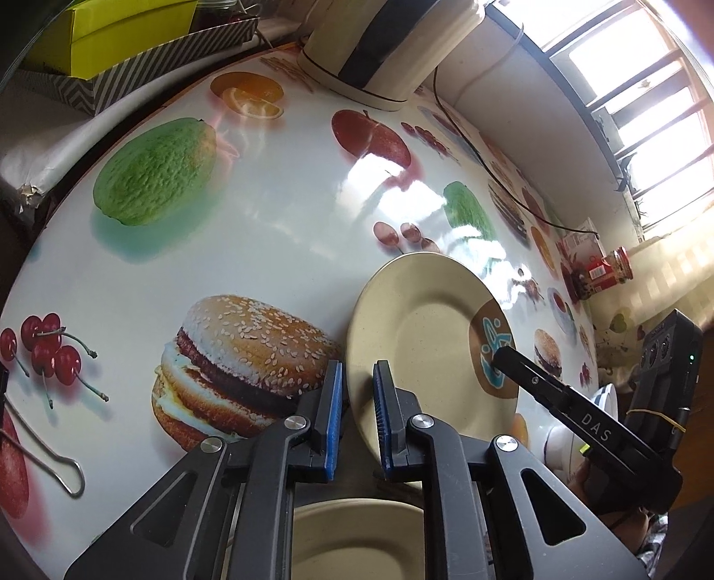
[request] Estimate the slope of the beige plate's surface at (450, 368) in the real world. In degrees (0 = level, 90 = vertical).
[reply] 4 deg
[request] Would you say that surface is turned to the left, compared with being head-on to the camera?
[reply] No
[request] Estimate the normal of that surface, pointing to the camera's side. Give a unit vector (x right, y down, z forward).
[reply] (0.43, -0.32, -0.84)
